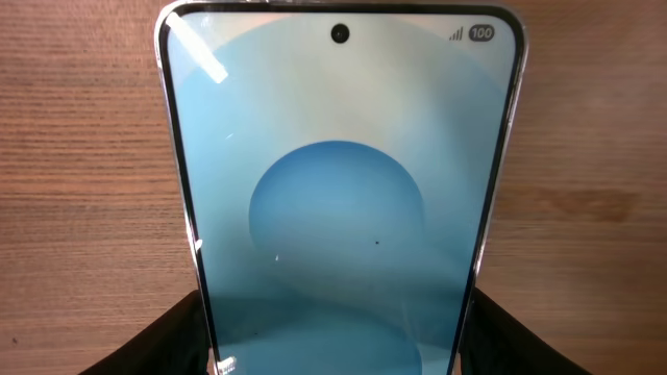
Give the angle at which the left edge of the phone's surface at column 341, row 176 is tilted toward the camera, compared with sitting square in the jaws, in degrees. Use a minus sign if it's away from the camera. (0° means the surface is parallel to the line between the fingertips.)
1
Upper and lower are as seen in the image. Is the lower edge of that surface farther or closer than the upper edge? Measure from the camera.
Farther
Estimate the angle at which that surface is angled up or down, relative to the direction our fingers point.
6 deg up
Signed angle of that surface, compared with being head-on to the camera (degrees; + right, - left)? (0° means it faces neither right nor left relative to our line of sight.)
2
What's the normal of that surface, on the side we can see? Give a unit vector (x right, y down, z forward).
x=0.02, y=0.35, z=-0.94
